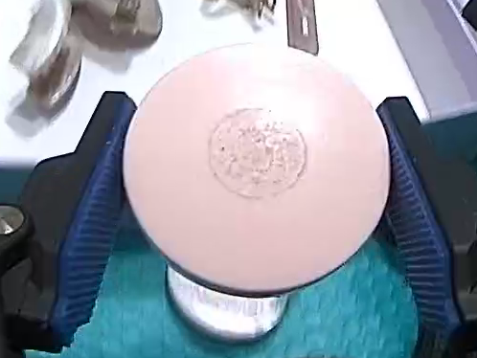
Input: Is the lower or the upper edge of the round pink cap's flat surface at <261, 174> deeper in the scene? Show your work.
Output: Normal (right, down, forward): x=0.02, y=-0.32, z=-0.95
Result: Upper
